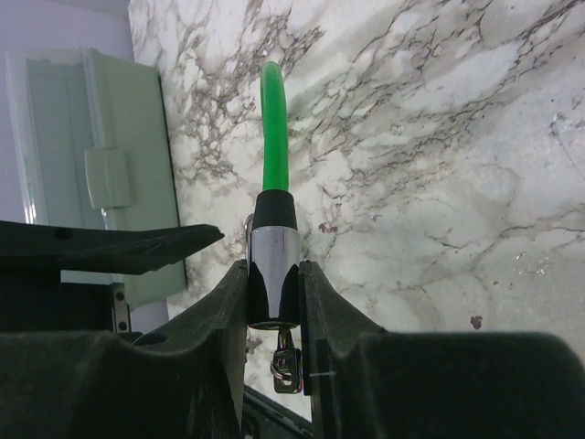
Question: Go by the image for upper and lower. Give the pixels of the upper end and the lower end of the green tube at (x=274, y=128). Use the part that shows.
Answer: (x=271, y=61) and (x=277, y=190)

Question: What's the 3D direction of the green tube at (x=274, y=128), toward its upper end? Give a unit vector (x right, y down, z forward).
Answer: x=-0.06, y=-0.88, z=0.47

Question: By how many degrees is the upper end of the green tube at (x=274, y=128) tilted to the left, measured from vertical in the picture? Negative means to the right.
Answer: 3

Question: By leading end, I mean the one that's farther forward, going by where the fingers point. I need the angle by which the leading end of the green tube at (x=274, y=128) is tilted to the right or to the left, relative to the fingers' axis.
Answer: left by 3 degrees

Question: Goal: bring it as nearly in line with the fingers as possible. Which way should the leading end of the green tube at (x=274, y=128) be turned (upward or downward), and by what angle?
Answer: turn it down by 13 degrees

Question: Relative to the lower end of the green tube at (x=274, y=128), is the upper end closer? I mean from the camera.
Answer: no

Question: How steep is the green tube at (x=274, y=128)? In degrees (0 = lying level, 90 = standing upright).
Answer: 19 degrees

